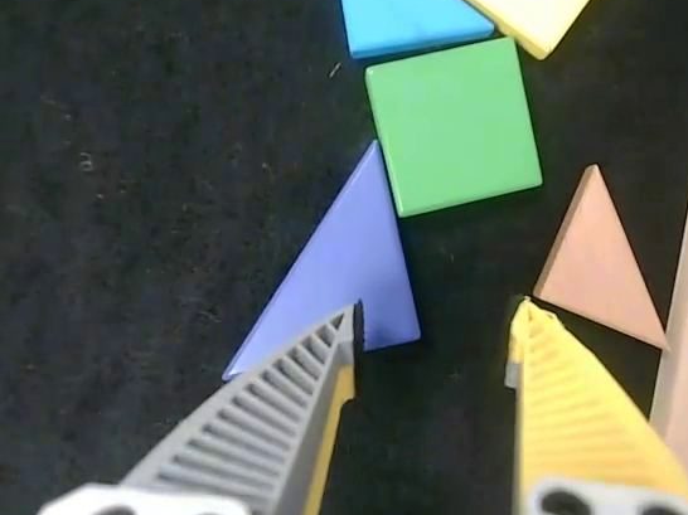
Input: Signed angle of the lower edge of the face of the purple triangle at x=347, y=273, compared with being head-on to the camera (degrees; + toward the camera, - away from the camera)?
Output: -5
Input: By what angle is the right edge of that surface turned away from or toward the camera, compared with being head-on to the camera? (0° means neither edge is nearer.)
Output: Toward the camera by 1 degree
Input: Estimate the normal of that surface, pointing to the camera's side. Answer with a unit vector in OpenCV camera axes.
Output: x=-0.03, y=0.06, z=-1.00
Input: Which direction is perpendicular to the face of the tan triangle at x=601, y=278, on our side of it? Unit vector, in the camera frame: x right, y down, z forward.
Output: x=-0.07, y=0.04, z=-1.00
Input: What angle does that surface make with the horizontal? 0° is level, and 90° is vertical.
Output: 2 degrees
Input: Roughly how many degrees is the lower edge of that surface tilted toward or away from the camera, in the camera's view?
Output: Away from the camera by 4 degrees
